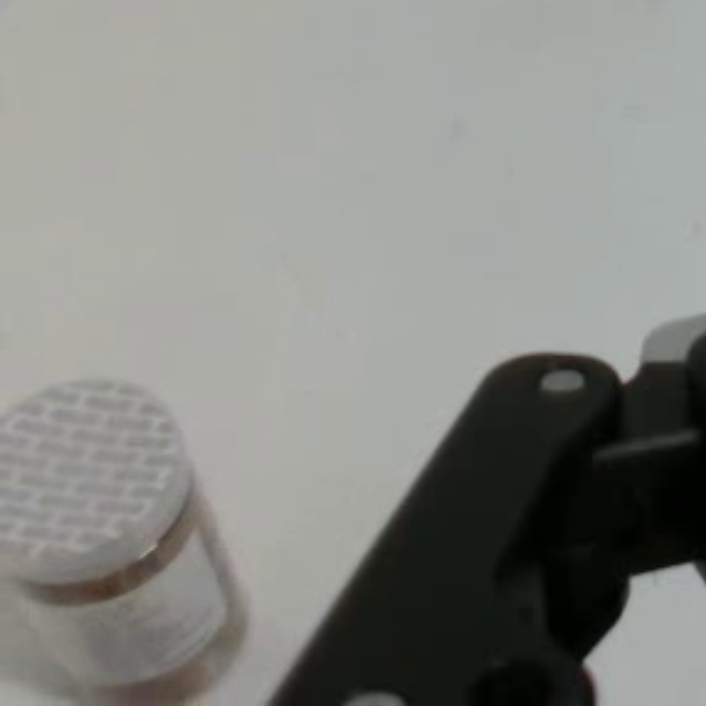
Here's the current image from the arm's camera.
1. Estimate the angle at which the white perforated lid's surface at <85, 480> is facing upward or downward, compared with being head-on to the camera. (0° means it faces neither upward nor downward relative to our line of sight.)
32° upward
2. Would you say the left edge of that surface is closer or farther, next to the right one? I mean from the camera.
farther
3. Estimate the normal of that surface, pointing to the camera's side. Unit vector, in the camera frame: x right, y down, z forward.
x=-0.16, y=-0.56, z=-0.81
